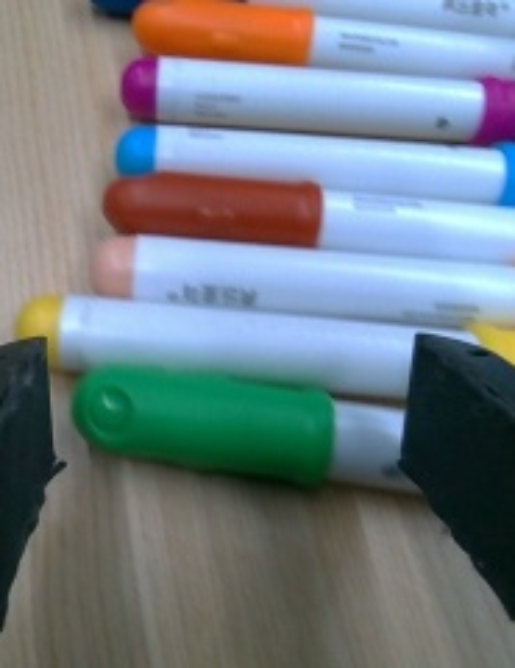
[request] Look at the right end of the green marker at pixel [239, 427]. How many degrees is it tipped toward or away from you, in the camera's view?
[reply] Away by 6 degrees.
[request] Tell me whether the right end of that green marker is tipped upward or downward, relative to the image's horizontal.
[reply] Down.
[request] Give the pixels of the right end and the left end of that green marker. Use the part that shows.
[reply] [417, 456] and [73, 399]
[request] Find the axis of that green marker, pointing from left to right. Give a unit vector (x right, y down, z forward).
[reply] (0.98, 0.16, 0.11)
